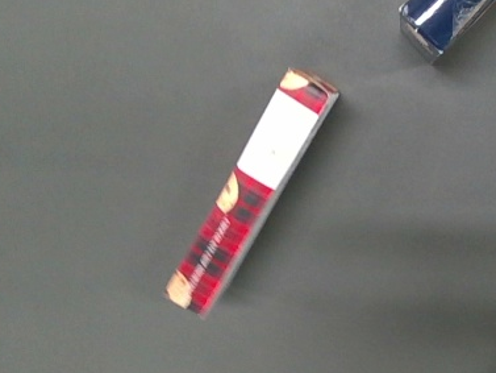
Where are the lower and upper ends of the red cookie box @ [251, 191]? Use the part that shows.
[185, 309] and [316, 76]
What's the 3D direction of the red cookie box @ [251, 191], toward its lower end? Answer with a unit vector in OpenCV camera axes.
(-0.46, 0.83, 0.31)
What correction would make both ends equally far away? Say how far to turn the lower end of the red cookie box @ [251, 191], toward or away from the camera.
turn it toward the camera by 20 degrees
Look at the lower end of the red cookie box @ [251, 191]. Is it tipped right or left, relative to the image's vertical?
left
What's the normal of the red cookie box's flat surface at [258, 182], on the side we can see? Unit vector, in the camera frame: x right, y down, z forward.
(-0.26, 0.21, -0.94)
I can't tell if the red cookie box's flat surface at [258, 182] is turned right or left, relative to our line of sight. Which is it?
left
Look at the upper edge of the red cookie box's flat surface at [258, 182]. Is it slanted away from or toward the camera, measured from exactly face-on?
toward
